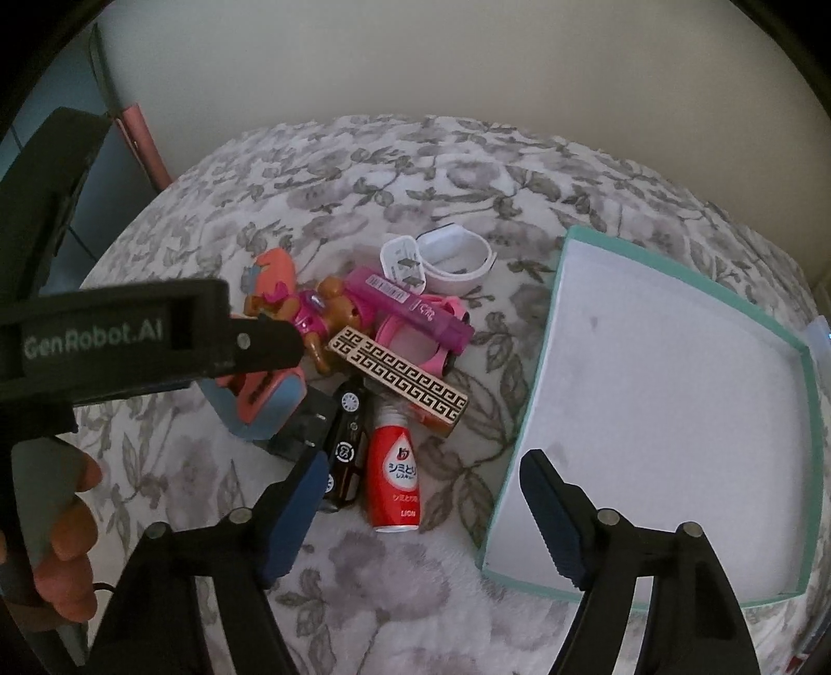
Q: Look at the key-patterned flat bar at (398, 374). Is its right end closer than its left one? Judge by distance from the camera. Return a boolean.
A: True
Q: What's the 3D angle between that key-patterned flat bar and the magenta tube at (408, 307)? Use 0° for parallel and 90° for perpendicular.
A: 4°
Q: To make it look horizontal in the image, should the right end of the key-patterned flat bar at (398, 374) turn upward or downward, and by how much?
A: Turn it 31° upward
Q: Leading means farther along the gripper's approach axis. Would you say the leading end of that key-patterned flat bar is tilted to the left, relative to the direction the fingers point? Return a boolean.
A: True
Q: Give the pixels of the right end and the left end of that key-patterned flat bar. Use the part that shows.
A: (463, 413) and (333, 334)
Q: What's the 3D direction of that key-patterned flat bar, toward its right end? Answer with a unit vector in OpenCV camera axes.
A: [0.84, 0.47, -0.27]
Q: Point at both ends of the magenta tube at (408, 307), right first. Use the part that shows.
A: (469, 341) and (346, 275)
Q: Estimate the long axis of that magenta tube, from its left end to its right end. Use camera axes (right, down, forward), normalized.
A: [0.85, 0.48, -0.21]
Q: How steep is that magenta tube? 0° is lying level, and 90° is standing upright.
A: 11°
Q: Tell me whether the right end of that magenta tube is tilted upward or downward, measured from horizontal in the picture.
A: Downward
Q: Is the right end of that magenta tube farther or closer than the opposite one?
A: Closer
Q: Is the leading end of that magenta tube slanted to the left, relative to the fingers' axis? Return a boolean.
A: True
